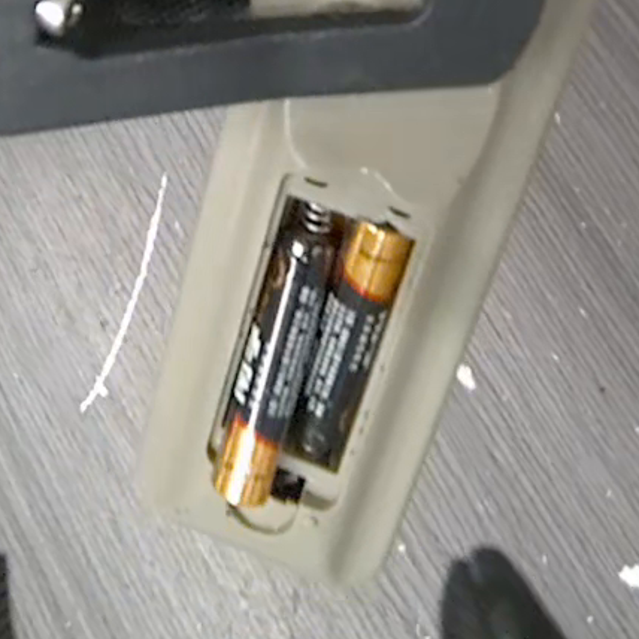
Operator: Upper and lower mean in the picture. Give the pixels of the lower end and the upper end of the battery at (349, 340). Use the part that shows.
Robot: (312, 464) and (384, 223)
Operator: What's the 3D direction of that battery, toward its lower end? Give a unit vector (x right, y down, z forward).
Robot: (-0.25, 0.79, 0.56)
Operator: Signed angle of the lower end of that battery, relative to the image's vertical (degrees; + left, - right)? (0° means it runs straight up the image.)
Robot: 17
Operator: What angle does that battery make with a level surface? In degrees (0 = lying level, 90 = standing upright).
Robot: 23 degrees.
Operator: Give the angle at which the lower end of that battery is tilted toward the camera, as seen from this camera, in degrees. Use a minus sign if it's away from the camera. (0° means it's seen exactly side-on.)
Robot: -35
